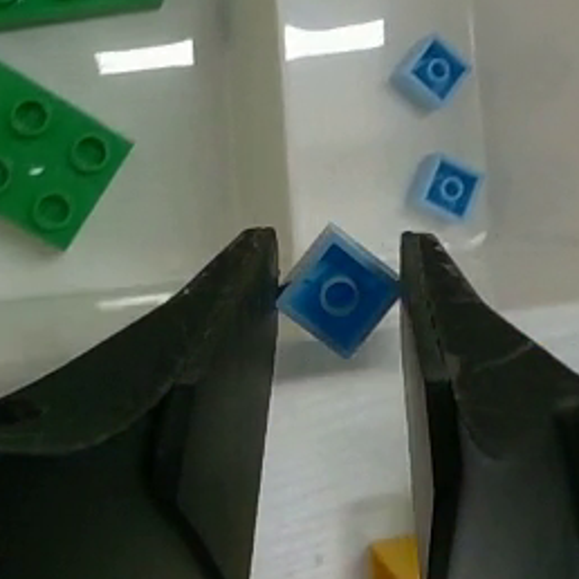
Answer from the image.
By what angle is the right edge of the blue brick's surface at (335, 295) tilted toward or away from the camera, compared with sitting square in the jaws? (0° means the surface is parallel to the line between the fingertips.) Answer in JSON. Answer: {"direction": "away", "degrees": 7}
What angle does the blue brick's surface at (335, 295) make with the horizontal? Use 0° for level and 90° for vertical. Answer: 14 degrees
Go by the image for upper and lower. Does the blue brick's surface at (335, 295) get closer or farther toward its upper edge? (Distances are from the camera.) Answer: closer
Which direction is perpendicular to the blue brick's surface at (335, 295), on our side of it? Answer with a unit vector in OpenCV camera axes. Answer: x=0.01, y=0.20, z=-0.98
